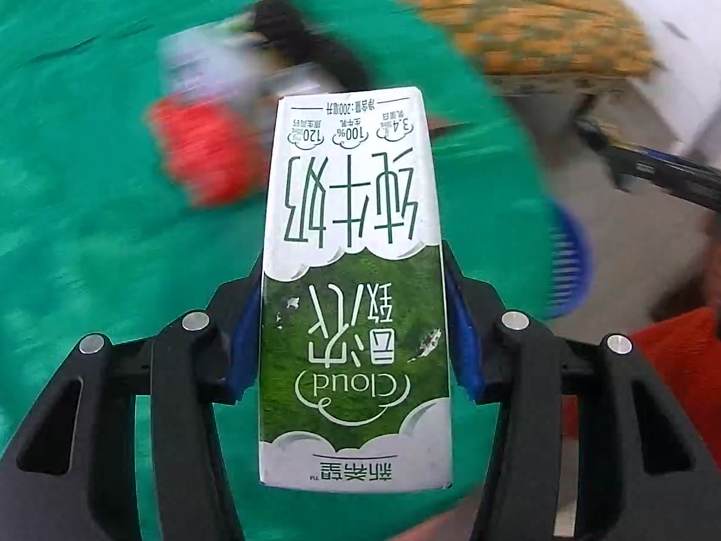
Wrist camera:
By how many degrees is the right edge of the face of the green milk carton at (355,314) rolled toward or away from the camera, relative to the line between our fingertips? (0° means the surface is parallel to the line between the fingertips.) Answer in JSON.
{"direction": "toward", "degrees": 5}
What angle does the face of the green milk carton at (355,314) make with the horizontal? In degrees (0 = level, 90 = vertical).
18°.
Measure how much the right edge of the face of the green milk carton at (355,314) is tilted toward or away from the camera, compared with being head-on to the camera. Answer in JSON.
{"direction": "toward", "degrees": 4}
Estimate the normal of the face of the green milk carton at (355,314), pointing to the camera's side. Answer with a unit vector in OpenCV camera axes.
[-0.06, -0.23, -0.97]
